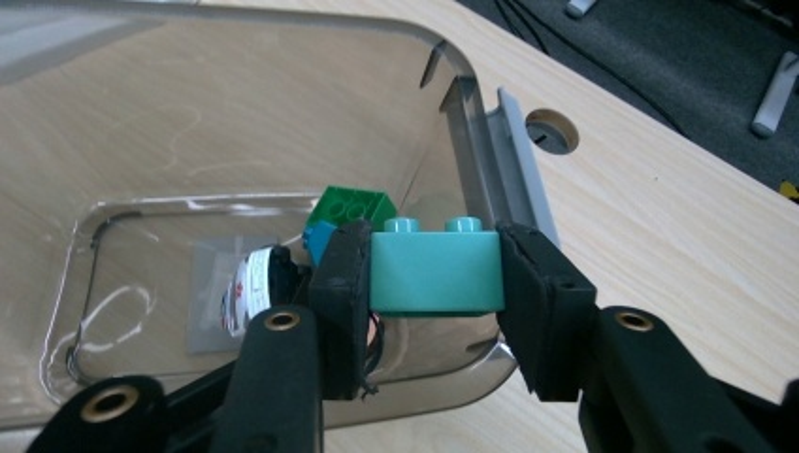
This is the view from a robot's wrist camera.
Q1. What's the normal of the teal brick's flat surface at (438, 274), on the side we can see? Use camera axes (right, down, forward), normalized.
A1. (0.00, -0.31, -0.95)

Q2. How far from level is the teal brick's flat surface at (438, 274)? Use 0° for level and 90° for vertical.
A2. 13°

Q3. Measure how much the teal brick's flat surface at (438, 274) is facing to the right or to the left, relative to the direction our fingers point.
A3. left by 1°

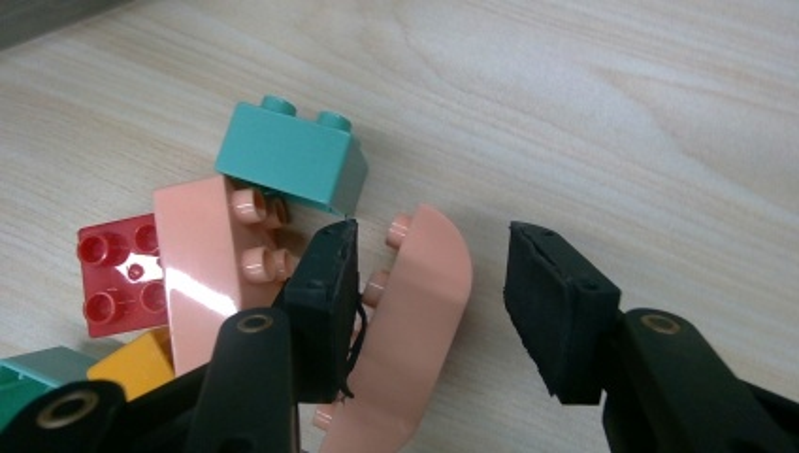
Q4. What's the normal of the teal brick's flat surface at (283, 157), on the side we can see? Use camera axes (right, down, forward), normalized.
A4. (-0.06, -0.11, -0.99)

